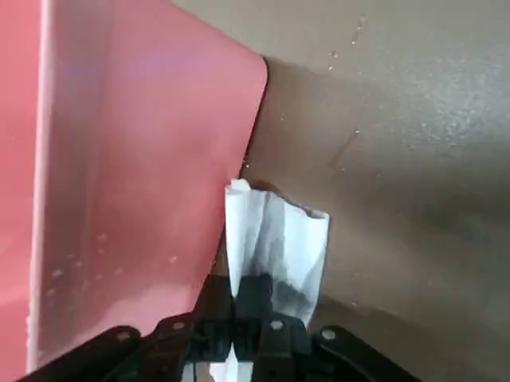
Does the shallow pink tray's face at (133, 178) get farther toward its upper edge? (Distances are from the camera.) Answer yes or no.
no
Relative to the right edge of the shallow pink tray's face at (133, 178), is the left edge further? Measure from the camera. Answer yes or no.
no
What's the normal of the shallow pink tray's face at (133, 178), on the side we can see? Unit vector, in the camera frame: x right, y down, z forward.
[0.80, 0.41, -0.45]
